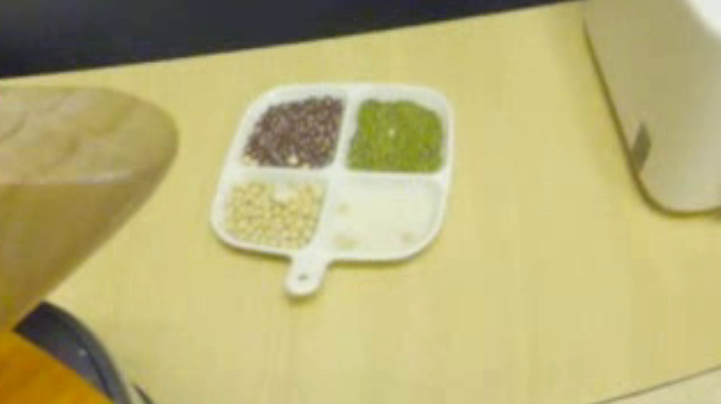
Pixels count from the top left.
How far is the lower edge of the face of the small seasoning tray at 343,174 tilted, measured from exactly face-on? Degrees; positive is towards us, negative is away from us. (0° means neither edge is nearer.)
39
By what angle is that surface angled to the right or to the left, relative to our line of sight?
4° left
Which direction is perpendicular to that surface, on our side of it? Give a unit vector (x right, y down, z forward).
(-0.03, -0.59, -0.81)
